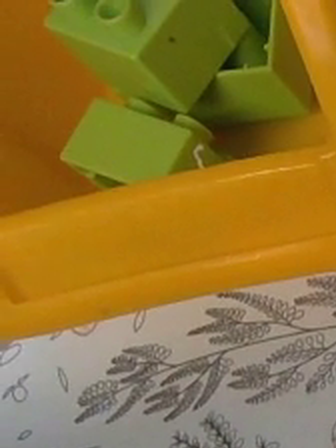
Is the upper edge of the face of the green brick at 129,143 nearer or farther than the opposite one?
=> farther
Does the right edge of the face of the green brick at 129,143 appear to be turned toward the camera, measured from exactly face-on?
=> yep
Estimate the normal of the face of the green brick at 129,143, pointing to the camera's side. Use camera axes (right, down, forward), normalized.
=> (-0.61, -0.40, -0.69)
